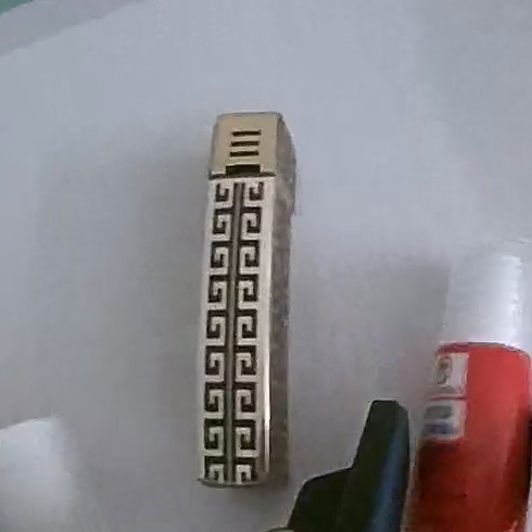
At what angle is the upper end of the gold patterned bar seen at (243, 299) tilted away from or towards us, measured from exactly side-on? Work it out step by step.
Ends: upper (257, 110); lower (241, 488)
Axis, lower to upper (right, down, forward): (0.05, -0.96, 0.29)
Result: Away from us by 15 degrees.
